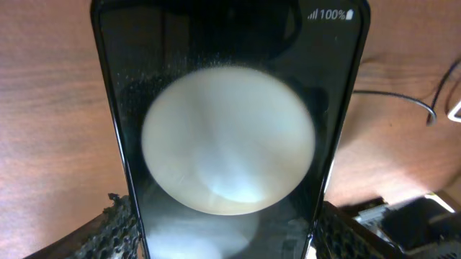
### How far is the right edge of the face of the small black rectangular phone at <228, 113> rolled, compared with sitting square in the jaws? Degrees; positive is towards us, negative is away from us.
0

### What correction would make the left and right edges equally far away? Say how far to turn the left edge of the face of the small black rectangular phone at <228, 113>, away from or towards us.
Turn it towards us by 1°.

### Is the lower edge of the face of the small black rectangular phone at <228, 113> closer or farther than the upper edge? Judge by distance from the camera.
Farther.

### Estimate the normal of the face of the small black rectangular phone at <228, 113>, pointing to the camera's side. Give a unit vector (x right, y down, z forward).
x=-0.01, y=0.41, z=-0.91

